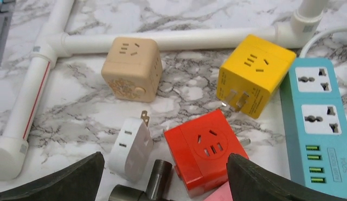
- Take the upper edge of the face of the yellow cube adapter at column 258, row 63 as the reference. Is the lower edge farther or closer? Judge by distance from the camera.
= Closer
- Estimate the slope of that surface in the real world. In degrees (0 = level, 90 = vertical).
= 1°
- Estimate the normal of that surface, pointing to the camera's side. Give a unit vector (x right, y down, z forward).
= (-0.11, -0.54, -0.83)
